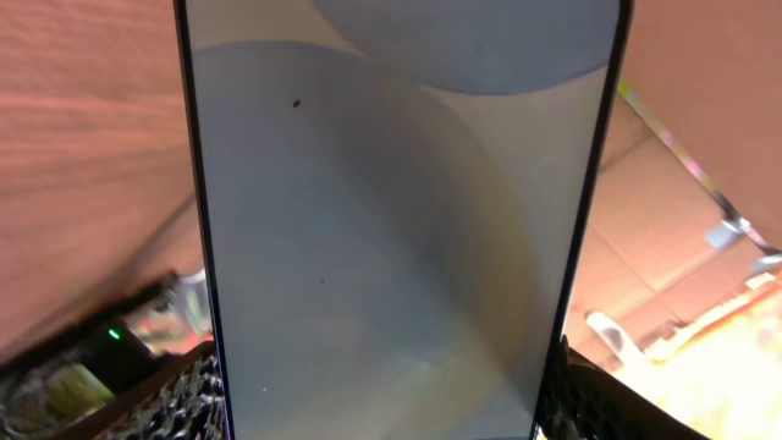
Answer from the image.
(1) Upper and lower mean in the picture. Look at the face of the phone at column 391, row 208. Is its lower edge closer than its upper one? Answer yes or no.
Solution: no
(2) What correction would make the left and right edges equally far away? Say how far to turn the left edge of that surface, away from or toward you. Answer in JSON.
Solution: {"turn": "none", "degrees": 0}
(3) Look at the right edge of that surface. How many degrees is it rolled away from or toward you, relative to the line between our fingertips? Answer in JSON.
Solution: {"direction": "none", "degrees": 0}
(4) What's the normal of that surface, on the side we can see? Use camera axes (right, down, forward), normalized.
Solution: x=-0.01, y=0.30, z=-0.95
